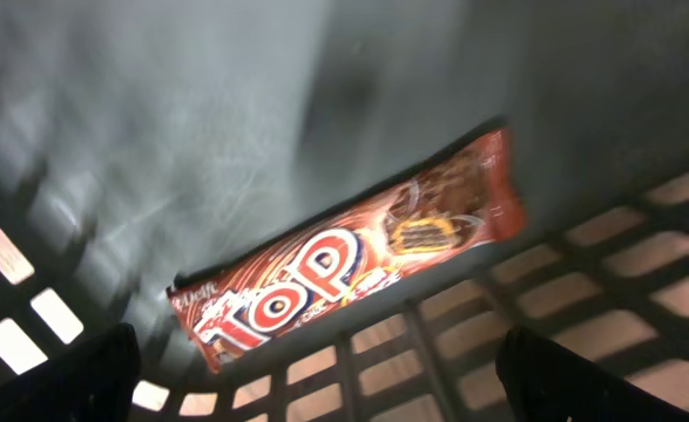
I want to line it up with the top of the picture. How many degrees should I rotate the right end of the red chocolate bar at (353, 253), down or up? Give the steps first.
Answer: Ends: right (527, 167); left (184, 334)
Result: Turn it 26 degrees down
